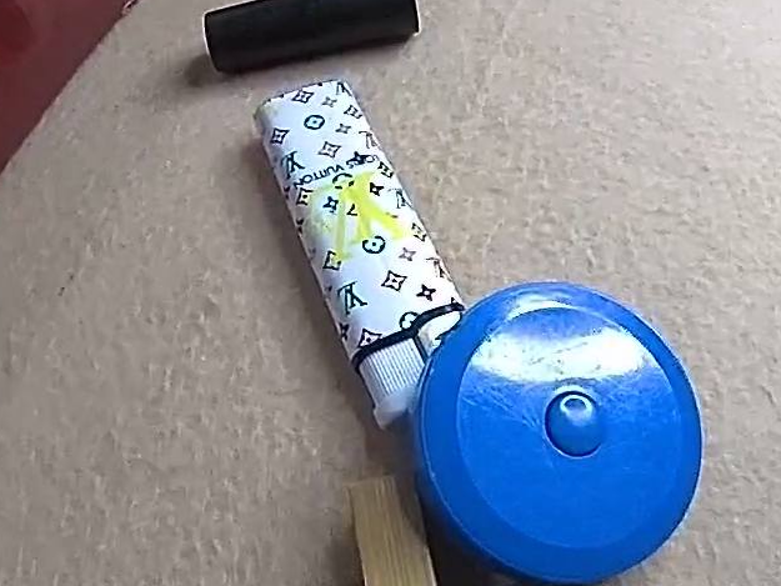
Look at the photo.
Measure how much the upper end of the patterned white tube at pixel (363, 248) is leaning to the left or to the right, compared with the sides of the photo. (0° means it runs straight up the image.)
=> 20° to the left
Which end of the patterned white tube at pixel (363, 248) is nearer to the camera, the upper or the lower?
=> The lower end
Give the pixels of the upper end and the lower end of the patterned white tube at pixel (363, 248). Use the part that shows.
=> (303, 84) and (422, 413)
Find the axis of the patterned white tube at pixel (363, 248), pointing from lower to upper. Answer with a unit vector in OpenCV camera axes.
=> [-0.30, -0.82, 0.48]
